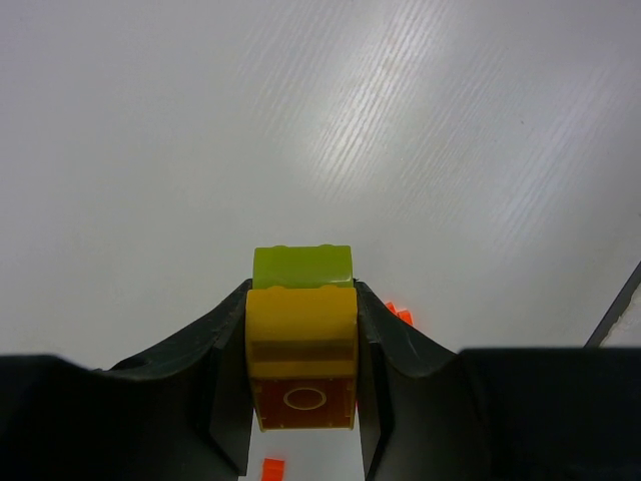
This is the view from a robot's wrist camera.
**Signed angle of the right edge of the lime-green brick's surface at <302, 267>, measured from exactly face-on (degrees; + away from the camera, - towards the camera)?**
-2

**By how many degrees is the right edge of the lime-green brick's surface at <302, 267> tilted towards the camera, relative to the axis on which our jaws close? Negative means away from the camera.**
-1

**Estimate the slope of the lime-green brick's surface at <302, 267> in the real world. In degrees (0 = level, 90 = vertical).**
37 deg

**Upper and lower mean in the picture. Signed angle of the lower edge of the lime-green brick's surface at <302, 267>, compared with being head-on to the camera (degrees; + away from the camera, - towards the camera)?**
-29

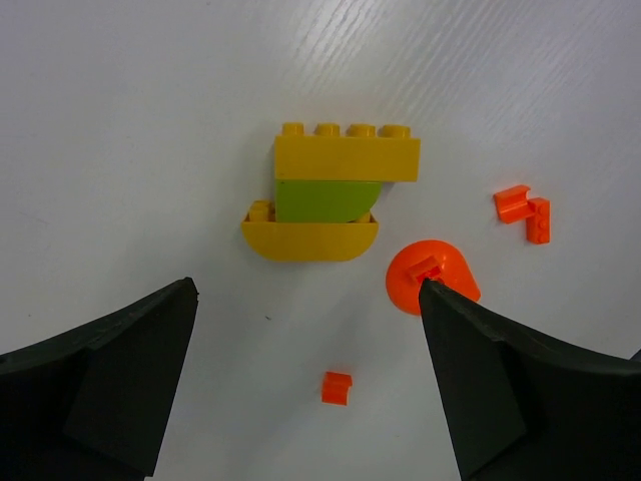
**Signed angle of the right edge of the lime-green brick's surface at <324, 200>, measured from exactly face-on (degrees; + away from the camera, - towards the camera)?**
3

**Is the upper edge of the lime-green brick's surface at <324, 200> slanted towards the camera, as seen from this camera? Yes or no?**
yes

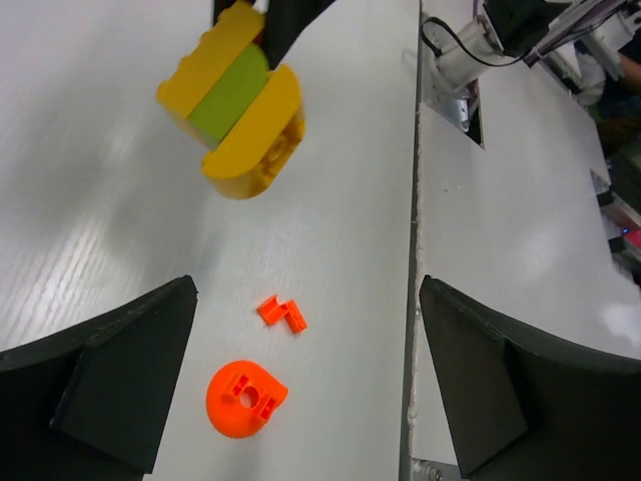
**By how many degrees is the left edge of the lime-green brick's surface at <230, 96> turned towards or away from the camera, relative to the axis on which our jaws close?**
1 deg away from the camera

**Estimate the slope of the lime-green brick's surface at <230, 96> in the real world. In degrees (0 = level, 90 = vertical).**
37 deg

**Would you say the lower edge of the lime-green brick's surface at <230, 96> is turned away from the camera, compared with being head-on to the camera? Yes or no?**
no

